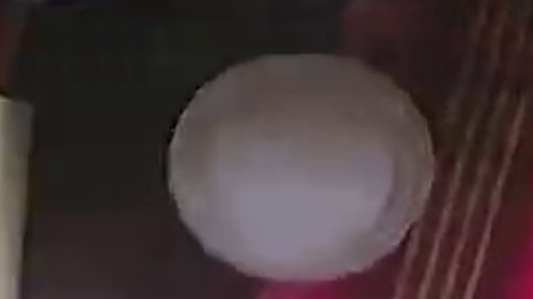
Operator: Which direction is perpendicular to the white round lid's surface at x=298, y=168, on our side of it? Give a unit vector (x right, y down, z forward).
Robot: [-0.15, 0.11, -0.98]
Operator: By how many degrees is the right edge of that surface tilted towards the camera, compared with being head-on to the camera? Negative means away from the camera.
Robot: 7
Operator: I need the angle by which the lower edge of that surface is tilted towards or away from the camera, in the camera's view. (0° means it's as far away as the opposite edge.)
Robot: Away by 7 degrees.
